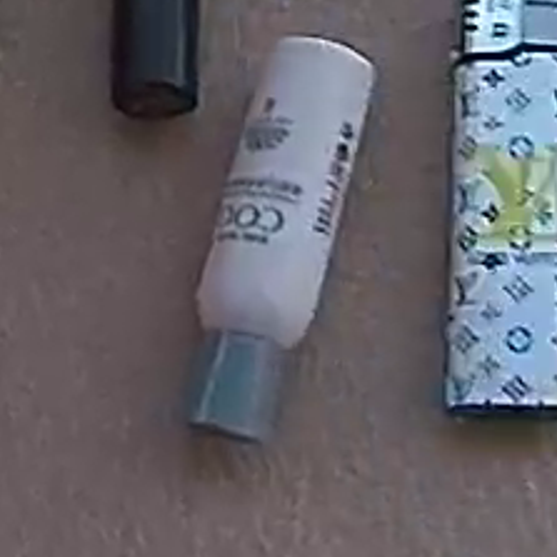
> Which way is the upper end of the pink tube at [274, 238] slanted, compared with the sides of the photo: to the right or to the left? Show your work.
Ends: upper [325, 39]; lower [221, 437]
Result: right
